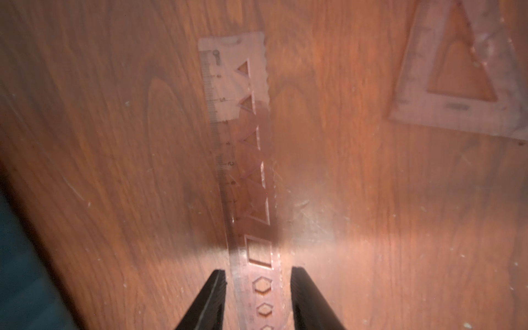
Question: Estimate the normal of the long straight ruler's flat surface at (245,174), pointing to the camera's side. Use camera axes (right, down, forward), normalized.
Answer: [0.03, 0.22, -0.97]

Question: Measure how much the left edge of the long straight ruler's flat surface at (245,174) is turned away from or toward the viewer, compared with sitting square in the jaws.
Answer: Toward by 1 degree

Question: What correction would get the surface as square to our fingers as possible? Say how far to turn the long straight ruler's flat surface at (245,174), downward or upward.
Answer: Turn it down by 13 degrees

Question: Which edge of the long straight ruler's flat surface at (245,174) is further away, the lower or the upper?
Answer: Lower

